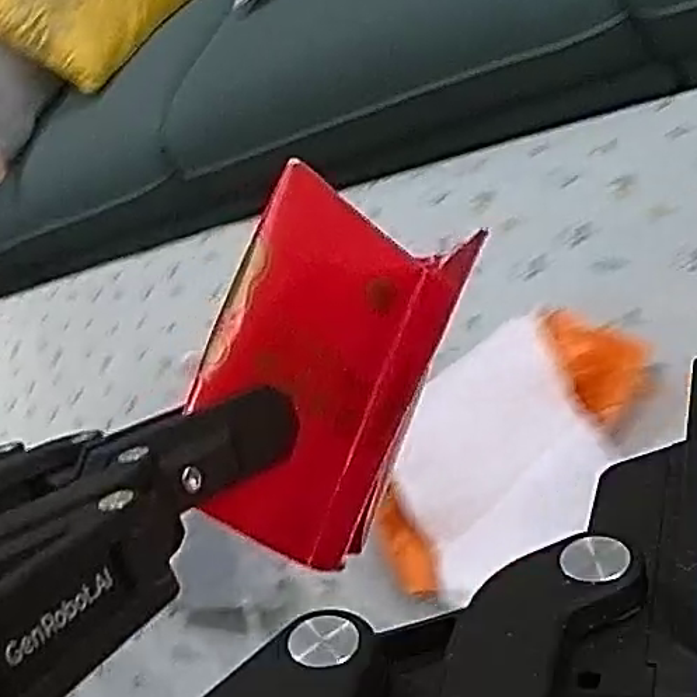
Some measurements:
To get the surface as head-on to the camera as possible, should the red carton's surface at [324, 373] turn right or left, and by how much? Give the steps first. Normal (right, down, forward): x=0.11, y=-0.01, z=-0.99
Result: turn it left by 5 deg
